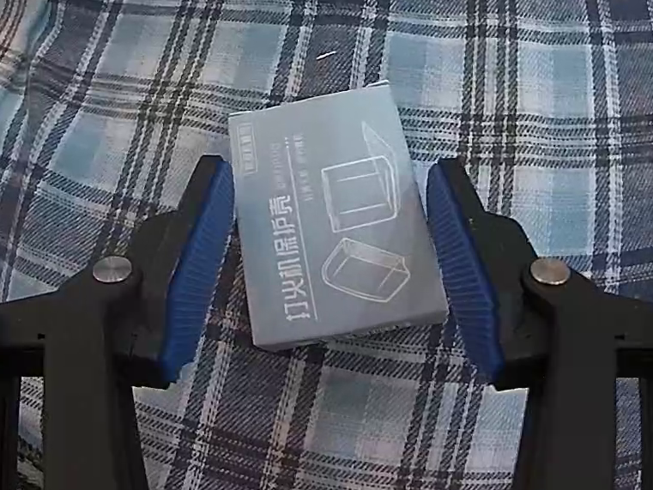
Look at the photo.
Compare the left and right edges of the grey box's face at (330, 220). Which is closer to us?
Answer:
right
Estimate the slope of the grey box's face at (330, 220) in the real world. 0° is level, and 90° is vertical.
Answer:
4°
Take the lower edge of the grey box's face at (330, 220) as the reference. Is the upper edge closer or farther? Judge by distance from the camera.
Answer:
farther
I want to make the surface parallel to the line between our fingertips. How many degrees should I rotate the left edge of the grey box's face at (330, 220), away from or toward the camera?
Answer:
turn it 9° toward the camera
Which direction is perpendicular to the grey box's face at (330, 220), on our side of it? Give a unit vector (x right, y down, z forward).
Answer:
(-0.15, -0.22, -0.96)
